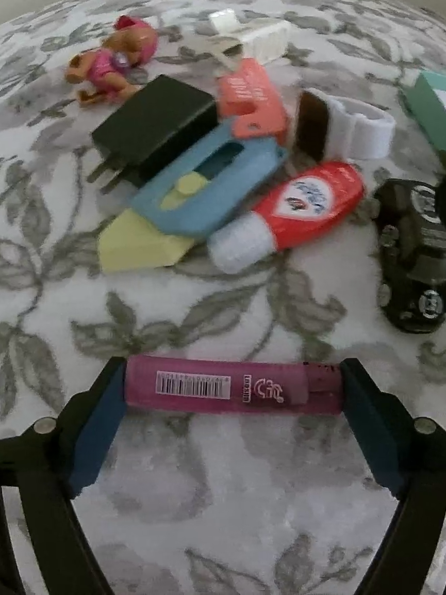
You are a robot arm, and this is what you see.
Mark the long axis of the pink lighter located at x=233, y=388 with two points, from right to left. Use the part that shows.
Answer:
x=342, y=386 and x=124, y=381
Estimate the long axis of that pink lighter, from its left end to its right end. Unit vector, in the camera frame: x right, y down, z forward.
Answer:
(1.00, 0.03, -0.04)
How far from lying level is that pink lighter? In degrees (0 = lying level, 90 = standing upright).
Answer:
1°
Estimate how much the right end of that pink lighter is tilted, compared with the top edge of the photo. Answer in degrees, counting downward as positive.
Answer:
1
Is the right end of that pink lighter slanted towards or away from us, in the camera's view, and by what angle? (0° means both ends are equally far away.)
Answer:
0°
